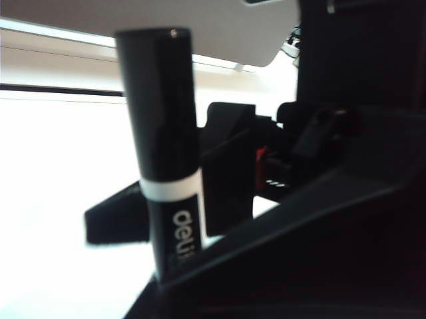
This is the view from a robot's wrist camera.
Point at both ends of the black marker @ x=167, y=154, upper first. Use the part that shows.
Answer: x=152, y=28 and x=182, y=275
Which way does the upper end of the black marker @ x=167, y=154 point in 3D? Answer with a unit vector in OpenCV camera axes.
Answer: (-0.04, -0.88, -0.47)
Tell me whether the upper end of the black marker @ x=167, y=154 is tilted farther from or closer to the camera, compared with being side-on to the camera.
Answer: closer
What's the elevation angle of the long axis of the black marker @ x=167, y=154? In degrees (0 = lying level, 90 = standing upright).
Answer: 60 deg
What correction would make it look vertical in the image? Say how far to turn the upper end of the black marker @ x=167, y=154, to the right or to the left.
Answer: turn it 7 deg right
